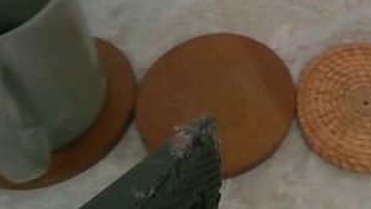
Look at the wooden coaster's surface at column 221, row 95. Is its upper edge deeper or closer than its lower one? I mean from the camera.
deeper
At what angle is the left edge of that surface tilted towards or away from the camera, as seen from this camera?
4 degrees away
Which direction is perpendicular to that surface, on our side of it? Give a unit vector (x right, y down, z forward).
(-0.11, -0.49, -0.86)
